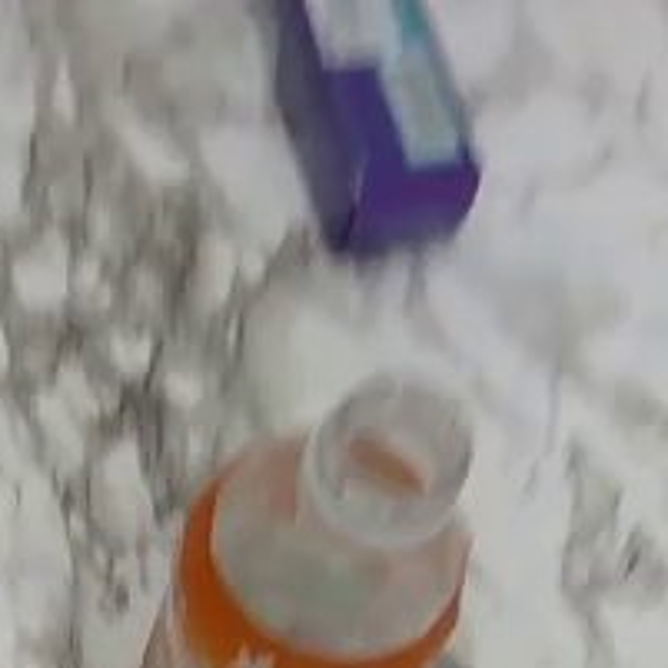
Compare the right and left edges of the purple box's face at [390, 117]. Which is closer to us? Left
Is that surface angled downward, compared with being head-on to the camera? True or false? False
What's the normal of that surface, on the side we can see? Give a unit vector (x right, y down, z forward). (0.22, -0.53, -0.82)
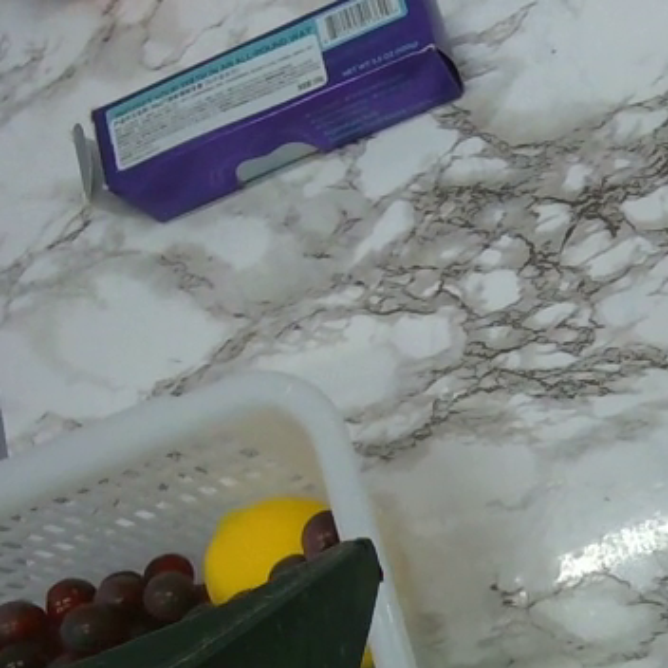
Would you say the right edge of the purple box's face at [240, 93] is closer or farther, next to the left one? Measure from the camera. Closer
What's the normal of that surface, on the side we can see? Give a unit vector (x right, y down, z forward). (-0.49, -0.28, -0.83)
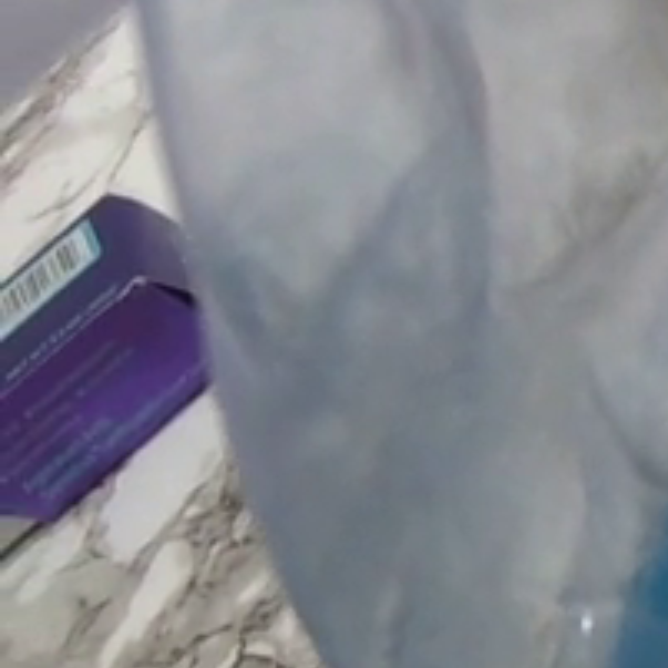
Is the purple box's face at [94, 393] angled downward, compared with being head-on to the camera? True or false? True
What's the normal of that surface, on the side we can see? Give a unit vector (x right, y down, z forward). (0.20, 0.53, -0.82)
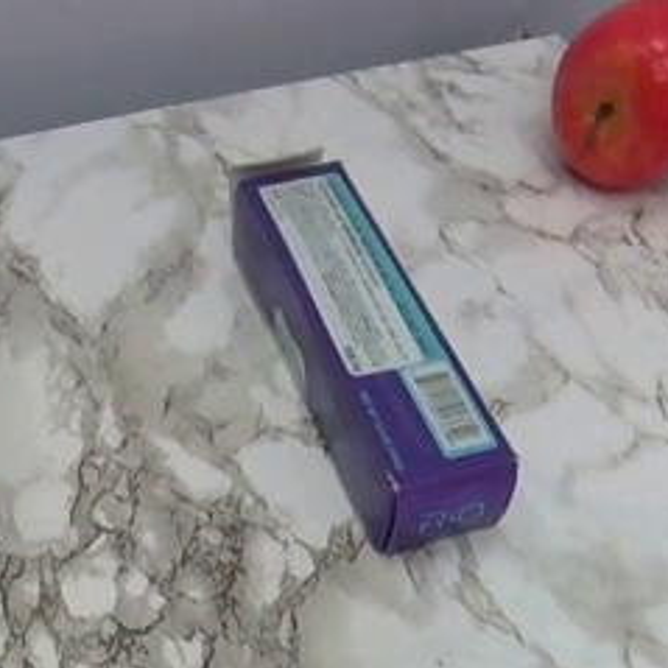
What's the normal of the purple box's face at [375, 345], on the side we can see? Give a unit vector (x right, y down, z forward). (0.10, -0.74, -0.67)
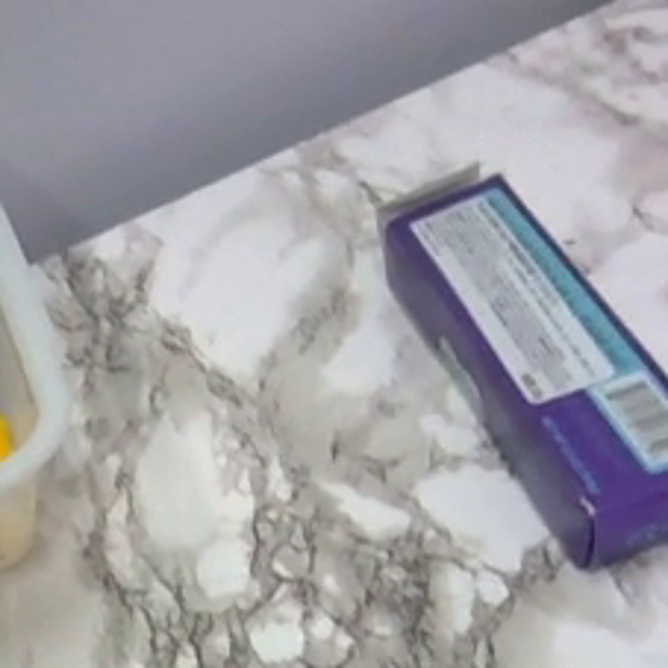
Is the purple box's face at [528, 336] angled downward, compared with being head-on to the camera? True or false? False
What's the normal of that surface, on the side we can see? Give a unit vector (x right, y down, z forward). (-0.11, -0.68, -0.72)
